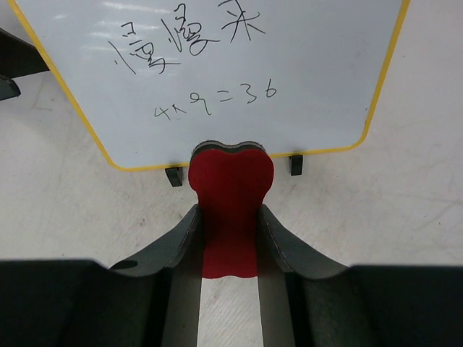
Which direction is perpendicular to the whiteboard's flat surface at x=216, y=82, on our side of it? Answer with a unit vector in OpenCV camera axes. [0.05, 0.75, -0.66]
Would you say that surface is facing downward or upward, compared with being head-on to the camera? Down.
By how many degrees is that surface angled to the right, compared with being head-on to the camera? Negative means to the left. 1
